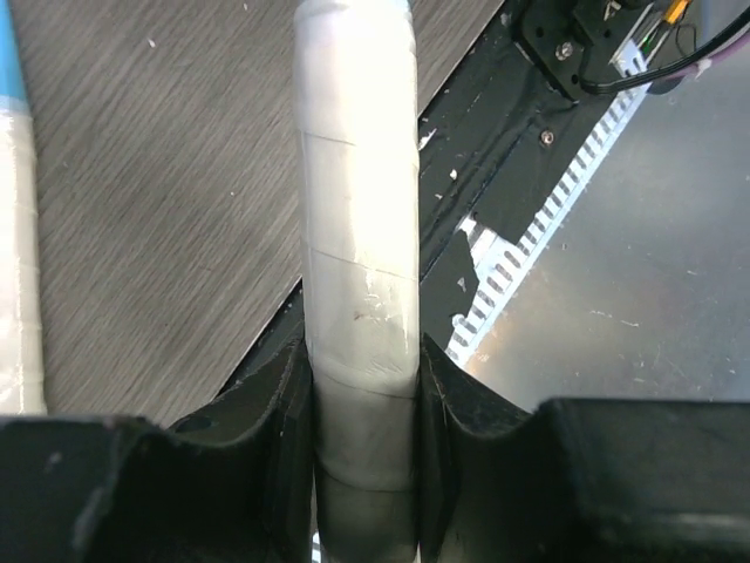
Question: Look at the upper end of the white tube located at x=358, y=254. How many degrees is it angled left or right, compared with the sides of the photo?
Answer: 2° left

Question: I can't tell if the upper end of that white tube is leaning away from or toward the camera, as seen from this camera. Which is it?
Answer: toward the camera

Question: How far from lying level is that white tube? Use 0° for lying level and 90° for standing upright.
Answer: 1°

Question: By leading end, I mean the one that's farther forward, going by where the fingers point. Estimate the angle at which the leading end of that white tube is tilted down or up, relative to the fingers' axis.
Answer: 51° up

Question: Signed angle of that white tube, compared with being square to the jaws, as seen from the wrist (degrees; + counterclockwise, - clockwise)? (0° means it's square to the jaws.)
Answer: 2

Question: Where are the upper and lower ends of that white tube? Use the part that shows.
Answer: x=348, y=0 and x=367, y=492

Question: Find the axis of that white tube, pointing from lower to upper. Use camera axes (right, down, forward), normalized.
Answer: x=-0.03, y=-0.98, z=-0.18

